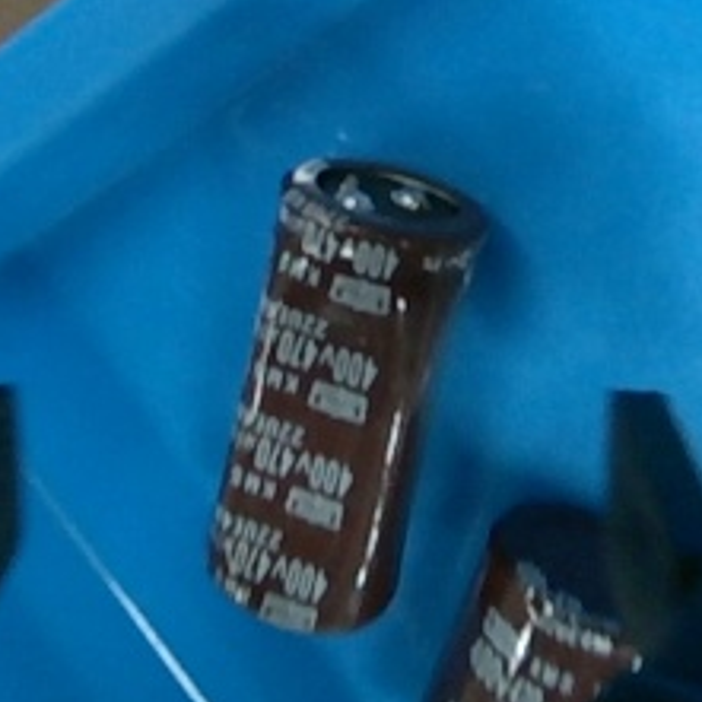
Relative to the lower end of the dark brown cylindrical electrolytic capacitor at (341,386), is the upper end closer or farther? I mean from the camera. closer
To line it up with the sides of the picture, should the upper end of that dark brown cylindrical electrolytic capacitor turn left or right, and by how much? turn it left by 14°
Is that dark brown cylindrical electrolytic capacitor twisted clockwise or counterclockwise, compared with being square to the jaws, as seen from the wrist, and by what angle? clockwise by 15°
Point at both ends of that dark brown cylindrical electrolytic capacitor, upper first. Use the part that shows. (396,169) and (281,625)
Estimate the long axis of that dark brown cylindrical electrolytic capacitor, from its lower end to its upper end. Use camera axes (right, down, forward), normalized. [0.22, -0.87, -0.44]
